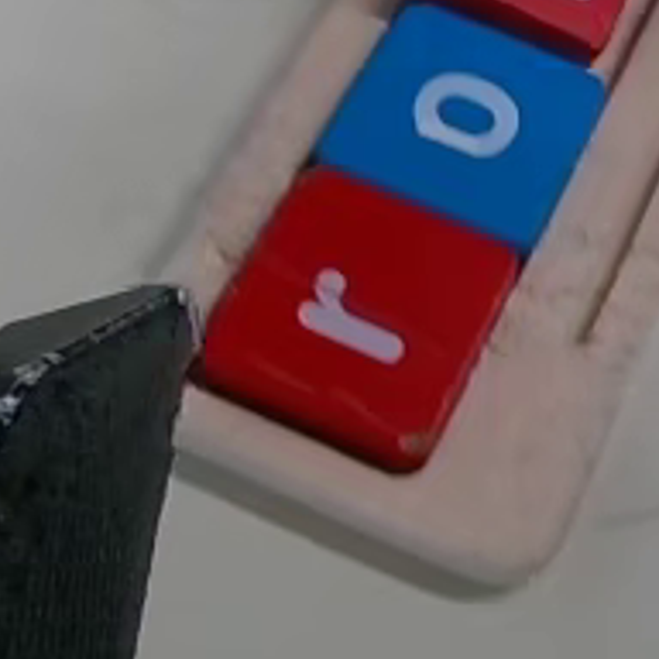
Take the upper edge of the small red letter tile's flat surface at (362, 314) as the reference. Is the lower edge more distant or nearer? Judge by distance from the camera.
nearer
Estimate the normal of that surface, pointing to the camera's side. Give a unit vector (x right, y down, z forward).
[0.02, -0.41, -0.91]
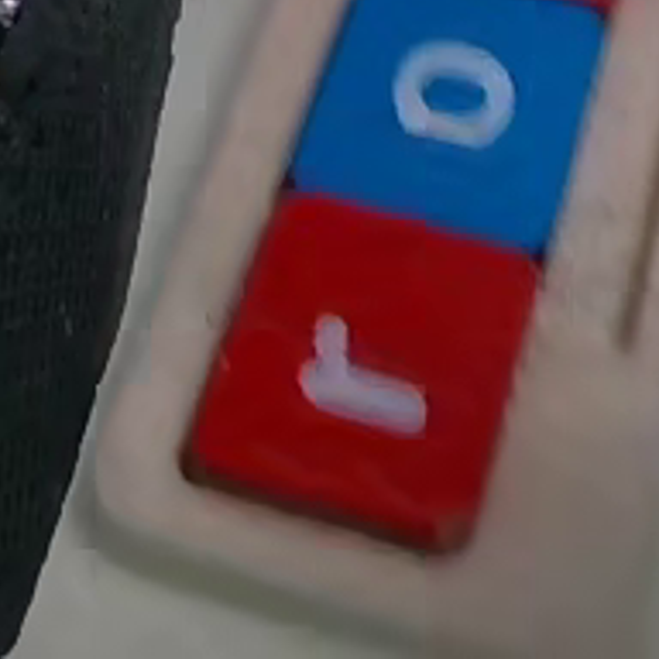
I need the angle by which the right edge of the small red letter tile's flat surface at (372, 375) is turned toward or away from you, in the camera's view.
2 deg toward
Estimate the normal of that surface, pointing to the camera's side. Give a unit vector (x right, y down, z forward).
[-0.07, -0.23, -0.97]
